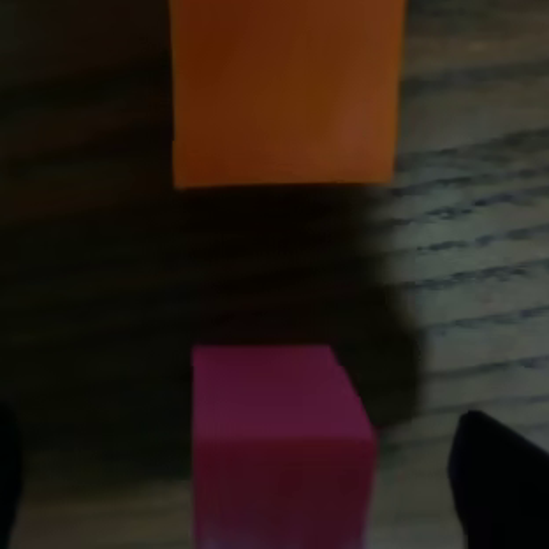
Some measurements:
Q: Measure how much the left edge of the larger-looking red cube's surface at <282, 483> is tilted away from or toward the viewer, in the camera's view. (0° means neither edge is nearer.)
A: Toward the viewer by 7°.
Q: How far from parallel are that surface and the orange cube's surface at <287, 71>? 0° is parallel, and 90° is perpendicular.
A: 3°.
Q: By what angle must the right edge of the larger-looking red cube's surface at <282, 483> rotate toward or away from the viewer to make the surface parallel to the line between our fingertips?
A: Turn it toward the viewer by 5°.
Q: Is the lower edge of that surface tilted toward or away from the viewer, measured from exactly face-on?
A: Away from the viewer.
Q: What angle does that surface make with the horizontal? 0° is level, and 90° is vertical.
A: 3°.
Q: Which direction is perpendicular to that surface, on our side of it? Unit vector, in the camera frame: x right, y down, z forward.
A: [0.10, 0.34, -0.94]
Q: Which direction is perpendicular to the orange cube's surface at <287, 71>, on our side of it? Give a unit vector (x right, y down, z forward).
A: [0.14, 0.36, -0.92]
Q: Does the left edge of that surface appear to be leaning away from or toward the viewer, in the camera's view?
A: Toward the viewer.
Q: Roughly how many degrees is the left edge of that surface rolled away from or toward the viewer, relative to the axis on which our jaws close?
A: Toward the viewer by 8°.
